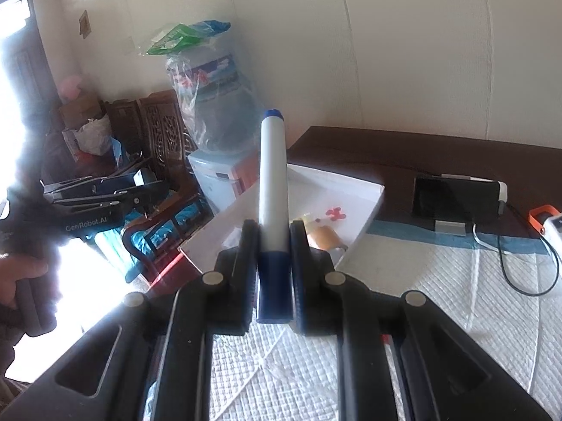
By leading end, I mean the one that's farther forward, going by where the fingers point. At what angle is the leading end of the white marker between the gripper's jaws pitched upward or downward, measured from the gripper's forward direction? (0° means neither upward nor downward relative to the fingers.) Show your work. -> Ends: upper (273, 109); lower (275, 323)
Axis, lower to upper (right, down, forward): x=-0.02, y=-0.85, z=0.52
Fingers: x=-0.03, y=-0.45, z=0.89
Result: 32° upward.
